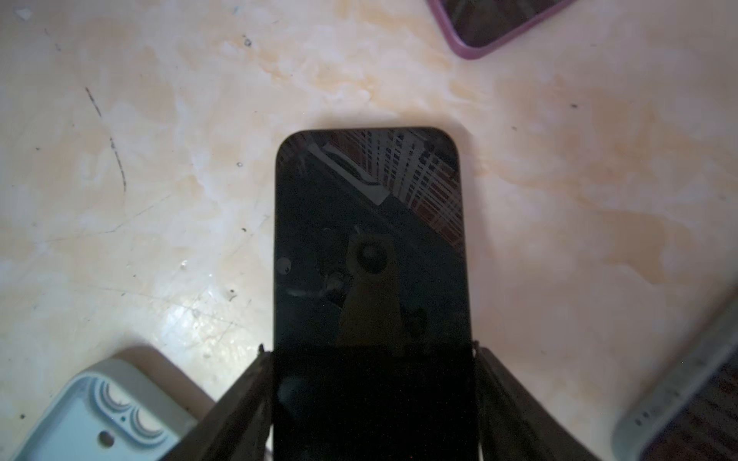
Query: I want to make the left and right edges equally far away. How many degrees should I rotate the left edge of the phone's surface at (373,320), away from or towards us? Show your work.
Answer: Normal (right, down, forward): x=0.01, y=-0.12, z=-0.99
Result: Turn it away from us by 1°.
